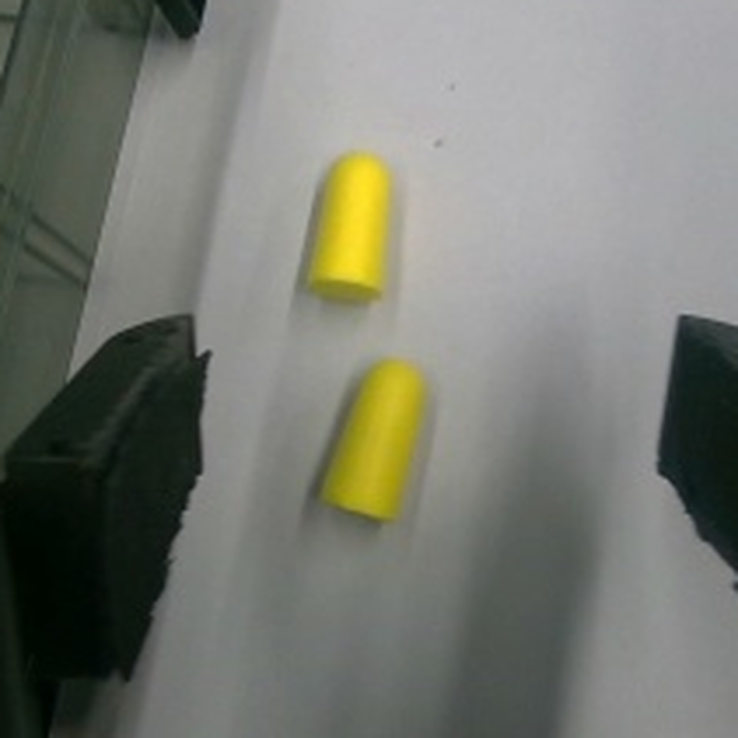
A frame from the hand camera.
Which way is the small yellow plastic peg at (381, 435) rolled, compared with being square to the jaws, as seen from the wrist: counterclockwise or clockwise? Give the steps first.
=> Ends: upper (404, 361); lower (357, 511)
Axis, lower to upper (right, down, forward): [0.30, -0.90, 0.31]
Fingers: [0.00, -0.36, 0.93]
Result: Clockwise.
